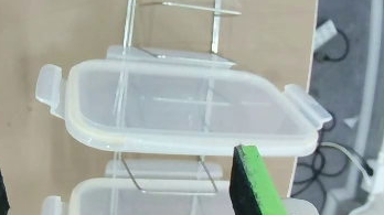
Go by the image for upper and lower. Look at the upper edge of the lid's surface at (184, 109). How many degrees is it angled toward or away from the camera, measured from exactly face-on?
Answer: away by 65 degrees
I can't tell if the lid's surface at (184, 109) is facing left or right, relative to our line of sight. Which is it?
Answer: right
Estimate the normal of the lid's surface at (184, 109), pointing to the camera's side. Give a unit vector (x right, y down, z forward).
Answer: (0.18, -0.89, -0.41)
